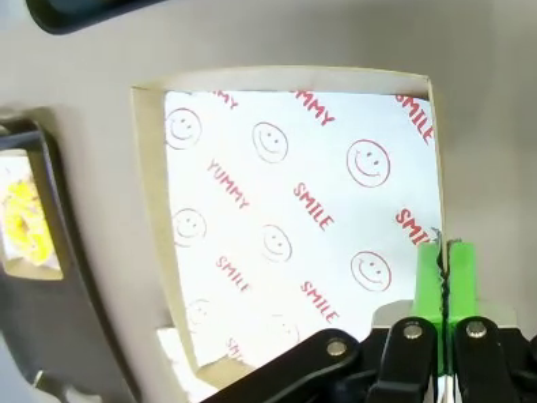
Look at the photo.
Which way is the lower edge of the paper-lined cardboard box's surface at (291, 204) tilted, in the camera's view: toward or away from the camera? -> Away from the camera.
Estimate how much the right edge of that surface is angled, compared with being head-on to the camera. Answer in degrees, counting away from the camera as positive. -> -30
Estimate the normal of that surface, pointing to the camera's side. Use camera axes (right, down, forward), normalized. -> (-0.52, 0.28, -0.81)
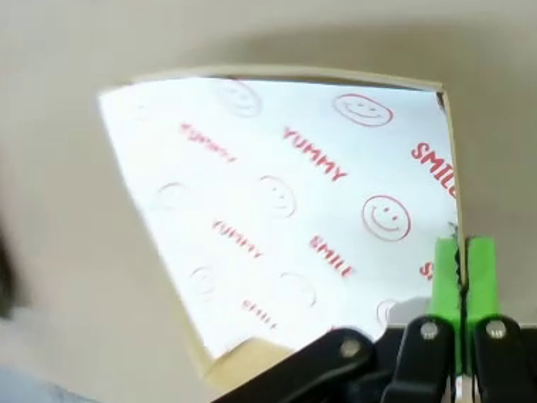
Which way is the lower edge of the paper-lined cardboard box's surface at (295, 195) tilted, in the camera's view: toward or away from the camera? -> Away from the camera.
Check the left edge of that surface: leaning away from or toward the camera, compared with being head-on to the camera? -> Away from the camera.
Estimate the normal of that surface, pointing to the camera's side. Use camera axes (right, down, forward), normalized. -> (-0.46, 0.47, -0.75)
